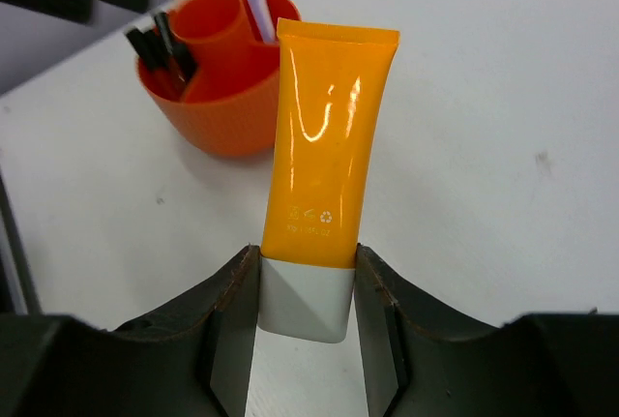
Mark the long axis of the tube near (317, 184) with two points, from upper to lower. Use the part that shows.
(336, 24) and (299, 338)
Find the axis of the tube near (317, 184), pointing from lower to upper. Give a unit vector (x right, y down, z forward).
x=0.12, y=-0.99, z=0.04
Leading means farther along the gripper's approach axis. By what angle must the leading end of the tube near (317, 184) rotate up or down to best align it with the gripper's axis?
Turn it down by 38°
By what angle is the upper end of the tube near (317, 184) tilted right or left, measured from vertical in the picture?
Right by 7°
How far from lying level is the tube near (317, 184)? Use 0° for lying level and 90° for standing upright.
23°
